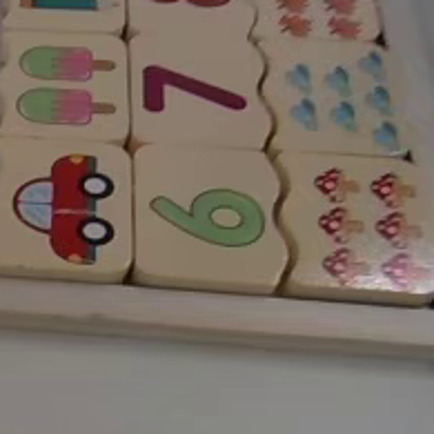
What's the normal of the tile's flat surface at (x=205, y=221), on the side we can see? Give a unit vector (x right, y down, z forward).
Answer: [0.28, -0.71, -0.64]
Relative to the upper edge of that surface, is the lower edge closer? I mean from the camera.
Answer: Yes.
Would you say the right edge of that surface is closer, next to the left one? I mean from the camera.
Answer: No.
